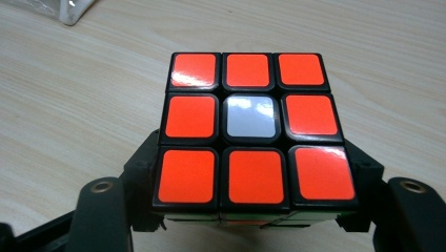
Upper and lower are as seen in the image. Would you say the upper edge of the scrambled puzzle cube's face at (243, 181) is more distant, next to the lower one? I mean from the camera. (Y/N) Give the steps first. Normal (right, down, forward): x=-0.01, y=-0.50, z=-0.87
Result: Y
